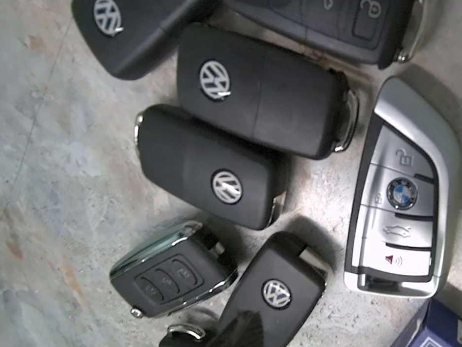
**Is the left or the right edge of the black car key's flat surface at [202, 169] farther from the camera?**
the left edge

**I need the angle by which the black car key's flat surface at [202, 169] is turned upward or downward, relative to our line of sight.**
downward by 15°

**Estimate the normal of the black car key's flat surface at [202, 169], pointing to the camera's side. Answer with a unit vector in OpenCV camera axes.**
[-0.56, 0.22, -0.80]

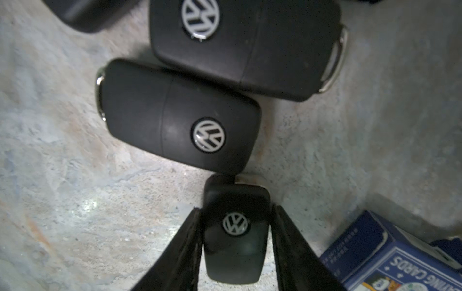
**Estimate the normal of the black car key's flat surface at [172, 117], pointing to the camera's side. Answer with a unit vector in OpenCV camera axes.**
[-0.03, 0.25, -0.97]

